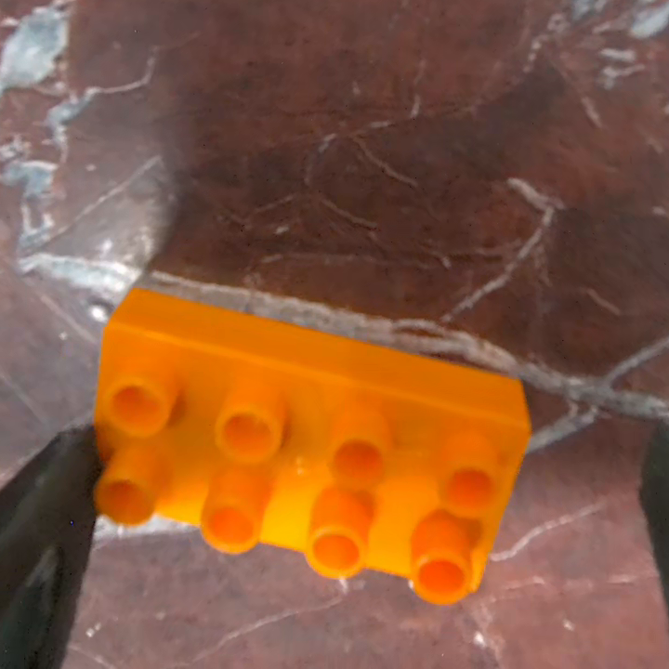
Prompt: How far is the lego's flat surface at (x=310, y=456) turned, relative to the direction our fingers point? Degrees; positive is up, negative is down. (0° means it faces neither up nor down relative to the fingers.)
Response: 15

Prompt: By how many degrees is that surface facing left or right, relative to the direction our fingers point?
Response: 2° left

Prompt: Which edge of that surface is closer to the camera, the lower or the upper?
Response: upper

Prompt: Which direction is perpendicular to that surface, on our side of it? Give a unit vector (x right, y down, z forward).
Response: x=-0.09, y=0.51, z=-0.86

